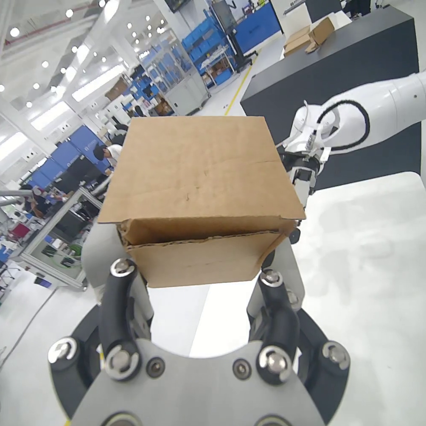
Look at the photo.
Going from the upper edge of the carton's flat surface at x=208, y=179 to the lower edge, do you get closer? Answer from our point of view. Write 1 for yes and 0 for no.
1
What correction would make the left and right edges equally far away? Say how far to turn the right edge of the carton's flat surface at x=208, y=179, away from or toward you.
Turn it 4° toward me.
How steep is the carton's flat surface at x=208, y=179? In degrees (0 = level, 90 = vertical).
39°.
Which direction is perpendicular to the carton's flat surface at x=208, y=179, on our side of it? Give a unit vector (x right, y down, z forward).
(0.07, -0.62, -0.78)
